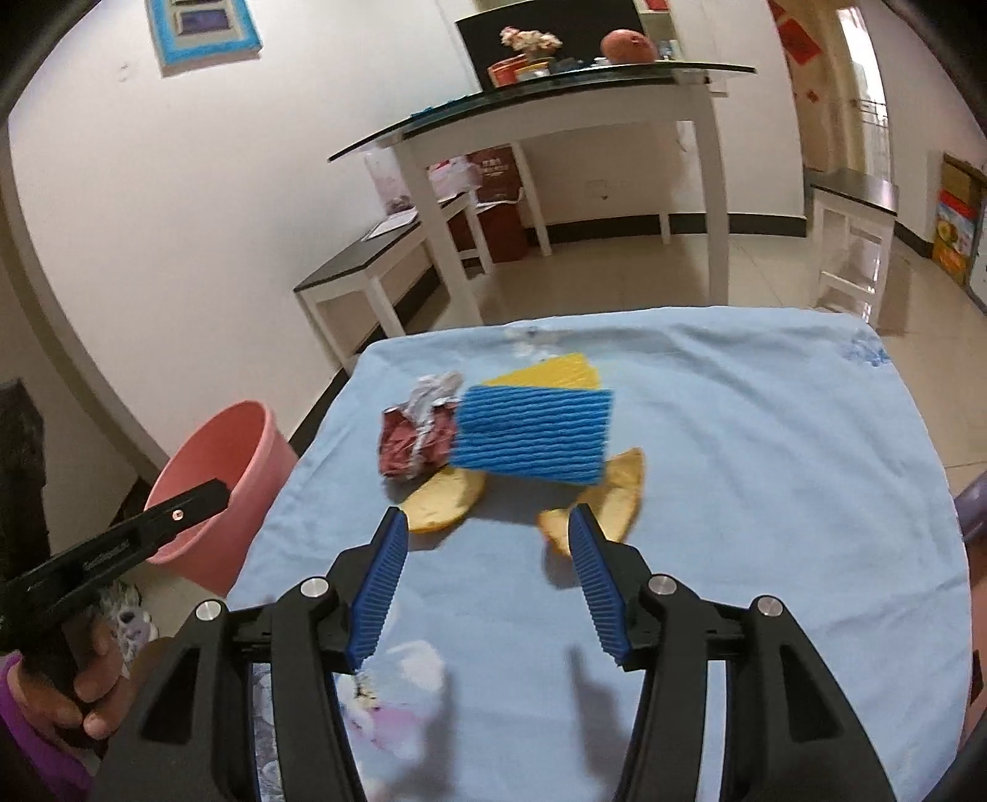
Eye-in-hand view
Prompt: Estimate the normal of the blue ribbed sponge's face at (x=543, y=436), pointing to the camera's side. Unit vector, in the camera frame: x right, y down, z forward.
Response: [-0.42, -0.31, -0.85]

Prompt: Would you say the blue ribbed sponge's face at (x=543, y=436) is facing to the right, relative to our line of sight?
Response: no

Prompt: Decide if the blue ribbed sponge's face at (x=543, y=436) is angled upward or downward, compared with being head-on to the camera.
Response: up

